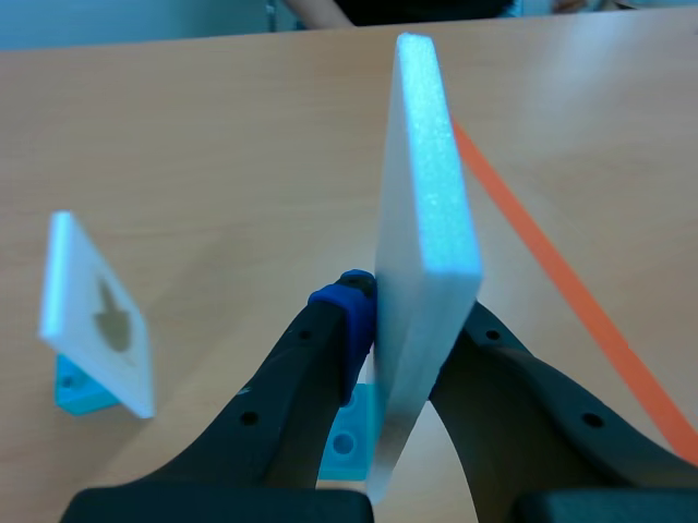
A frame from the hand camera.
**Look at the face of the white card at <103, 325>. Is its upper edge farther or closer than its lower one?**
farther

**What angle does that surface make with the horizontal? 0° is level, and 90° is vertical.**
89°

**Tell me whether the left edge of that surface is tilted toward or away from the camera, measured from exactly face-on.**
toward

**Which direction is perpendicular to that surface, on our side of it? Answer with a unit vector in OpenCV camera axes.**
x=0.95, y=-0.22, z=0.23

